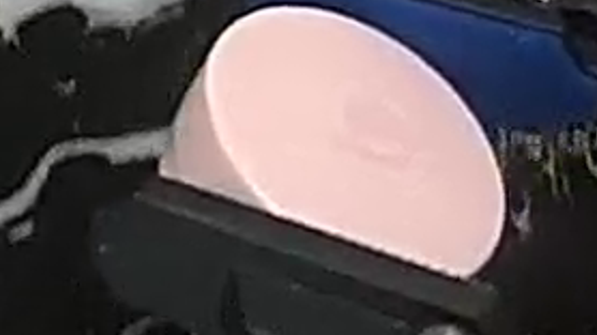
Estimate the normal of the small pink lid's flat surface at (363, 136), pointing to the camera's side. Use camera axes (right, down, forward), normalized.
x=0.49, y=-0.61, z=-0.63
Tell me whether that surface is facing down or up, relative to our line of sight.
up
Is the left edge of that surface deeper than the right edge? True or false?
false
